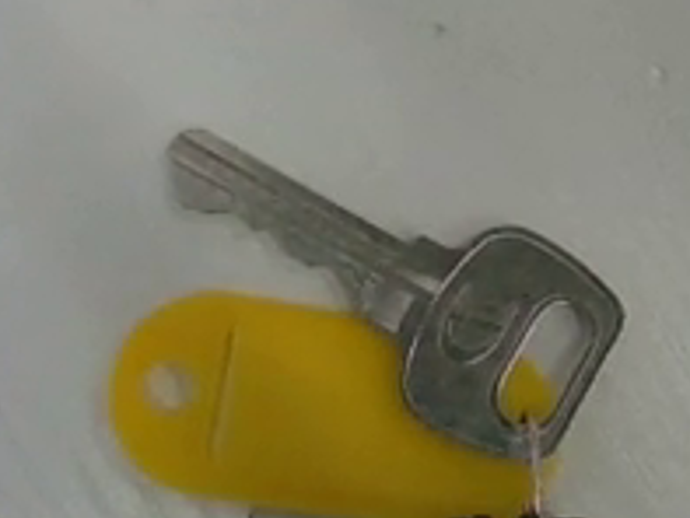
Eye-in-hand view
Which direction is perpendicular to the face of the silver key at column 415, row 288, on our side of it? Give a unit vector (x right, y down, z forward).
(-0.06, -0.13, -0.99)
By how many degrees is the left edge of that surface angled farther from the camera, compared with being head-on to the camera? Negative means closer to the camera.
1
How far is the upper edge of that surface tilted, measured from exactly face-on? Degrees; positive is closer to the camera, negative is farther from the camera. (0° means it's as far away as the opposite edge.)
-6
